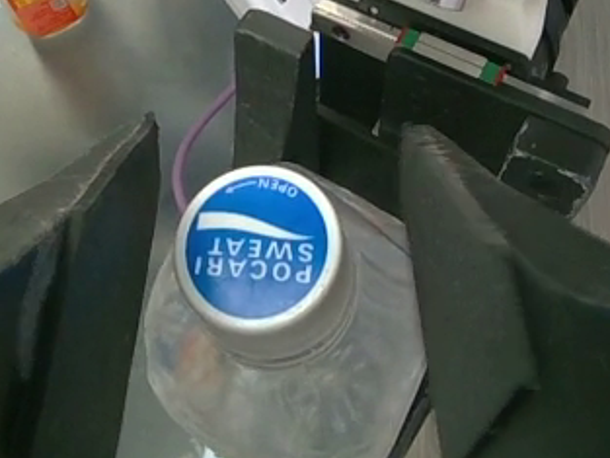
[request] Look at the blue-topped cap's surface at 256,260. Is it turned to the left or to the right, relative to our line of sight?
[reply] To the left.
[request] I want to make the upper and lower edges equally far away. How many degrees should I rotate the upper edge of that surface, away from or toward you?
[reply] Turn it 6° toward me.
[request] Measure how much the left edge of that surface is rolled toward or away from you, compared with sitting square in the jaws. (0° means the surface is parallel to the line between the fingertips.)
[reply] 9° away from me.
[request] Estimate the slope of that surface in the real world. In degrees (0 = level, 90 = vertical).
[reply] 16°.
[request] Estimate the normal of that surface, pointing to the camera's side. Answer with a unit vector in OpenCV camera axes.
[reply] x=-0.13, y=-0.14, z=-0.98
